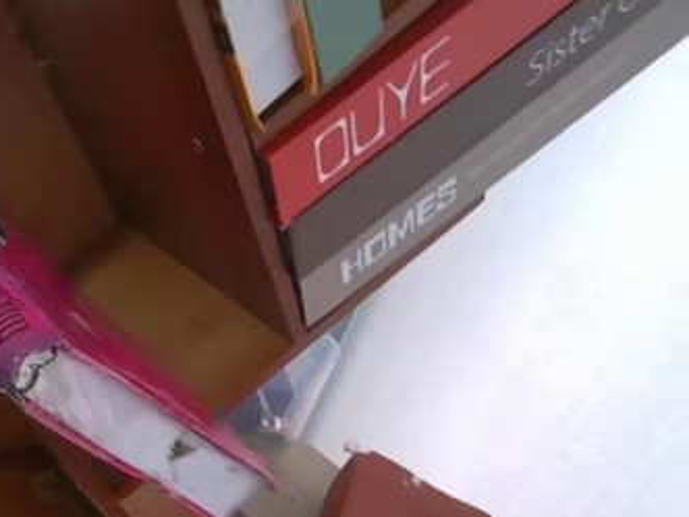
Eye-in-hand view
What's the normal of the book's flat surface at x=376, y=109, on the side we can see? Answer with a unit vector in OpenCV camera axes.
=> (0.69, 0.46, -0.56)
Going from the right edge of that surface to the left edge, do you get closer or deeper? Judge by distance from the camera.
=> closer
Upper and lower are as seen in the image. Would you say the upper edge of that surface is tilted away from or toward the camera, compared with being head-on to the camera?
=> toward
